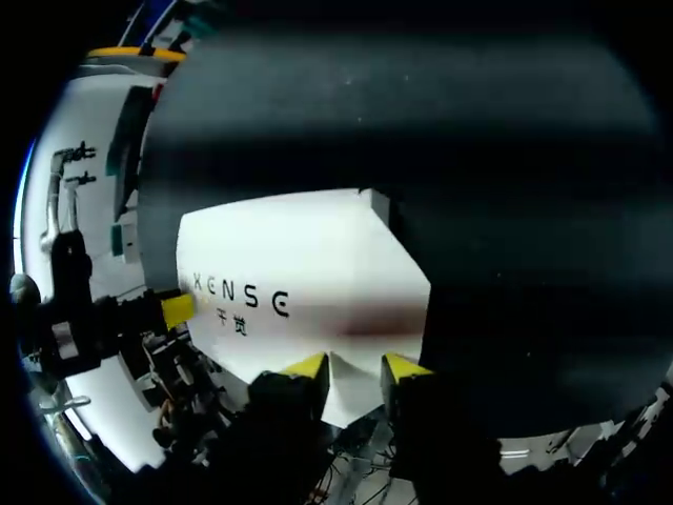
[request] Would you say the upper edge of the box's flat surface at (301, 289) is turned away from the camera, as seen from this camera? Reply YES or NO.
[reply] NO
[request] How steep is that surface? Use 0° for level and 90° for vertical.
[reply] 3°.
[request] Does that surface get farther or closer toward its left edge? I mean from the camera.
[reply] Farther.
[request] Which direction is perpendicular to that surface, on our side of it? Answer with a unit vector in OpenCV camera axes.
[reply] x=-0.43, y=0.09, z=-0.90
